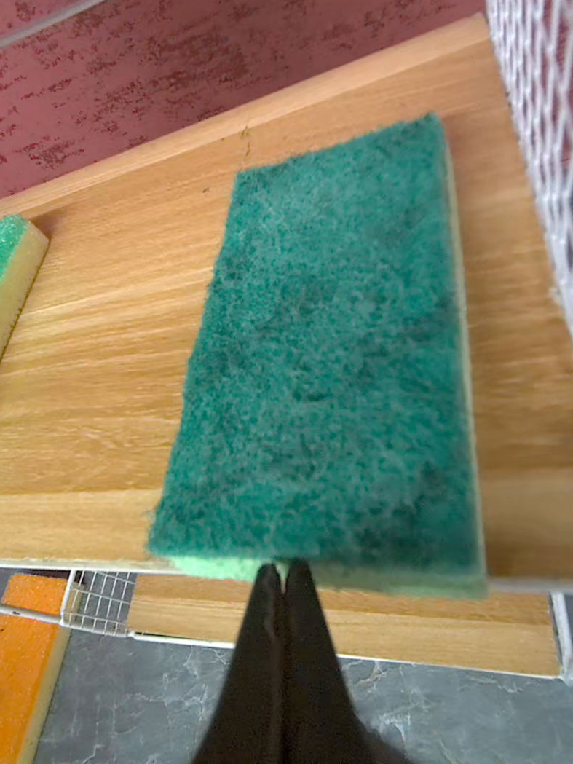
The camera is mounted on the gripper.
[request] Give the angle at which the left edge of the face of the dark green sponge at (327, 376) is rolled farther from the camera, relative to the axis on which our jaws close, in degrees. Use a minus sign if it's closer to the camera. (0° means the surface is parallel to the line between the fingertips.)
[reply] 26
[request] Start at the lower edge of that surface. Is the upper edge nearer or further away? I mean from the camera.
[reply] further away
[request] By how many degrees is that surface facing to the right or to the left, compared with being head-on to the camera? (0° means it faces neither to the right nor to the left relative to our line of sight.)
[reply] to the left by 23°
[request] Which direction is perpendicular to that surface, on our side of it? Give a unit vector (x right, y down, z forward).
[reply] x=-0.41, y=-0.46, z=-0.79
